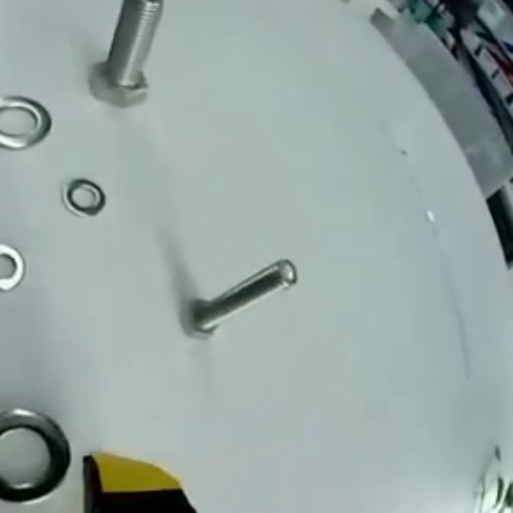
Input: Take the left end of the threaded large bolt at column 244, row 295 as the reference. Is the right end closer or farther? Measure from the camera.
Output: closer
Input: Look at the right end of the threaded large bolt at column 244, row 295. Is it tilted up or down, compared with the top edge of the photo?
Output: up
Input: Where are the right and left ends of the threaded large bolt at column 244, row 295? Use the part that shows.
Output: column 294, row 266 and column 192, row 323
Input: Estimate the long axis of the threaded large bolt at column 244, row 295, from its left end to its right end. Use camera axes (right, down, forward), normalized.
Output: (0.59, -0.39, -0.70)
